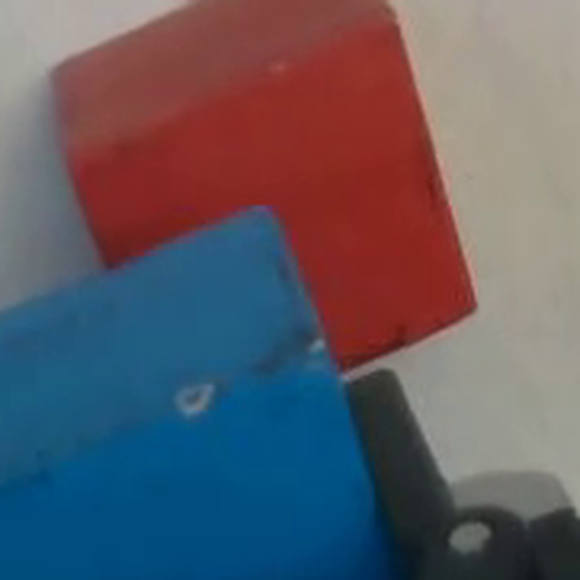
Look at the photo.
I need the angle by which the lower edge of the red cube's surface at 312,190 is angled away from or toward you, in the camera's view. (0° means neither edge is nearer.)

20° away from me

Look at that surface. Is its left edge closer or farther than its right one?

closer

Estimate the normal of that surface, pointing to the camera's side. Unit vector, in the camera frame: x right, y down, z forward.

[0.15, 0.38, -0.91]

